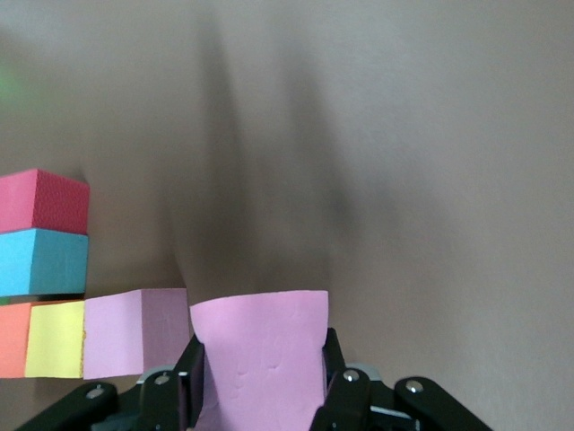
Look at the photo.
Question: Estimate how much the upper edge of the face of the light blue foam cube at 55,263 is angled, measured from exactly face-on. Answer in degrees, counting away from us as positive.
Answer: 5

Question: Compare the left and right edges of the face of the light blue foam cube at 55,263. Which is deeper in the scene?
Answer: The right edge.

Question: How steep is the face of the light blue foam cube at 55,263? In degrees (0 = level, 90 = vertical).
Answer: 90 degrees.

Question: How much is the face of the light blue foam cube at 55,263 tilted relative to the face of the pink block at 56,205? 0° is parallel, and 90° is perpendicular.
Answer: 1 degree.

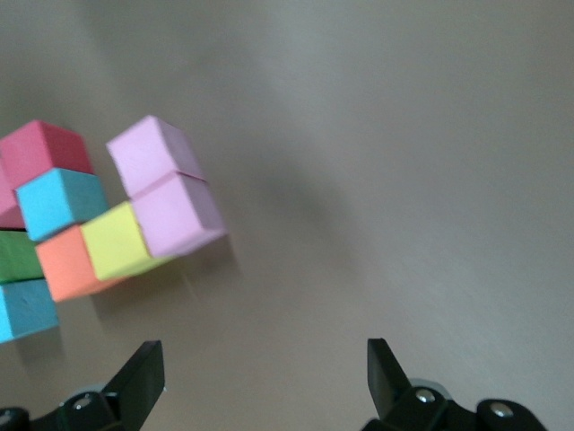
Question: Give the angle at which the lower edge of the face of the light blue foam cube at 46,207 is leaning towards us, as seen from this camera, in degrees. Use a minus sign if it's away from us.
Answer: 9

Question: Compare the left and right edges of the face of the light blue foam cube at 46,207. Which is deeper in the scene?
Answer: The left edge.

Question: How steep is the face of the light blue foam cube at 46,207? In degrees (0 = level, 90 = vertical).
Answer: 2 degrees.

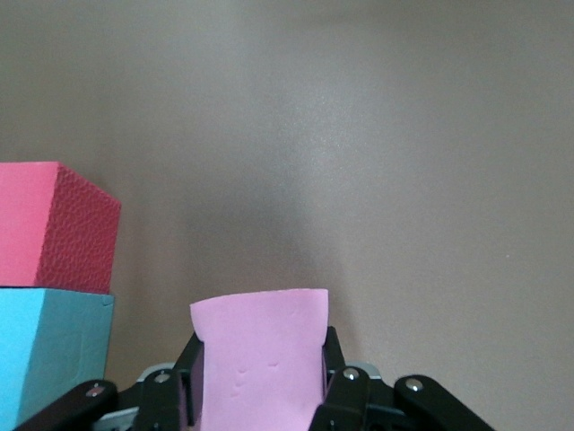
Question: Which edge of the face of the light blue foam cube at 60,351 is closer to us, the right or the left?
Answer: The left edge.

